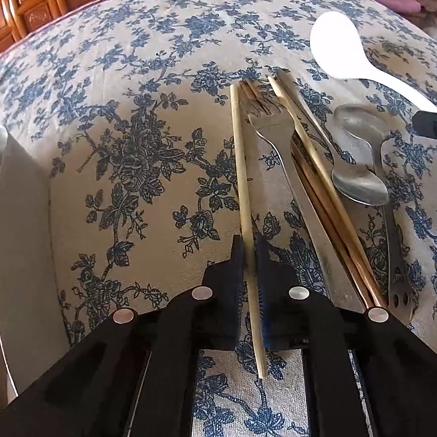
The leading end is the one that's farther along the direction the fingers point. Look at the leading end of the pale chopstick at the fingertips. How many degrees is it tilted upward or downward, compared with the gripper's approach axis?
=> Up by 45°
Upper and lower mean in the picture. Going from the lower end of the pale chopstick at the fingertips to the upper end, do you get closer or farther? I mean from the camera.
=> Farther
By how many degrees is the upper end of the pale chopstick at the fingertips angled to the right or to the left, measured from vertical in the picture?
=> Left by 5°
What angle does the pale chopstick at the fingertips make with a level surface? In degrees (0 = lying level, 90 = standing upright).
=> 1°
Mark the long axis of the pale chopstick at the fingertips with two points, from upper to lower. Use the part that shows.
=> (233,83) and (261,378)
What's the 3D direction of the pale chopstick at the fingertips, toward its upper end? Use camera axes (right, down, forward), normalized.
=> (-0.04, -0.93, 0.37)
